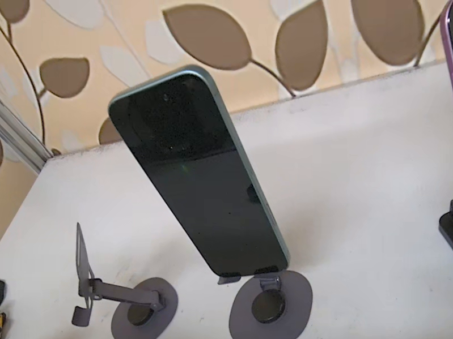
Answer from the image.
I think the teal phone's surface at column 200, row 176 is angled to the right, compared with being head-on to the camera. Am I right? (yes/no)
No.
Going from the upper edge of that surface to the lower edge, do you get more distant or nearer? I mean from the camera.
More distant.
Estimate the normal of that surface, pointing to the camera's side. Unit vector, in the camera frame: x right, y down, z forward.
[-0.25, 0.57, -0.78]
